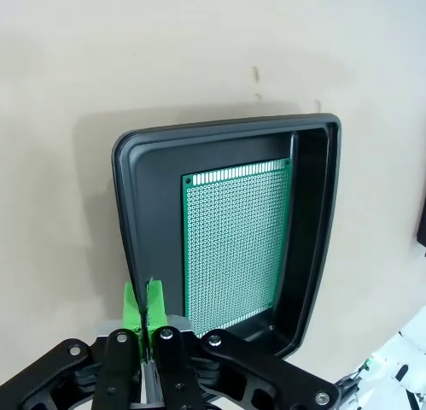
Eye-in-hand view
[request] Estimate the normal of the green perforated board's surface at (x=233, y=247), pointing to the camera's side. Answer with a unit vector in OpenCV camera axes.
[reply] (0.52, 0.32, -0.79)
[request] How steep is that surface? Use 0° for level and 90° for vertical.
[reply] 2 degrees.
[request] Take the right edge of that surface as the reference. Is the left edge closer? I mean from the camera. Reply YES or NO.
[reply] YES
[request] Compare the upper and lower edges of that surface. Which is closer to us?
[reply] Upper.
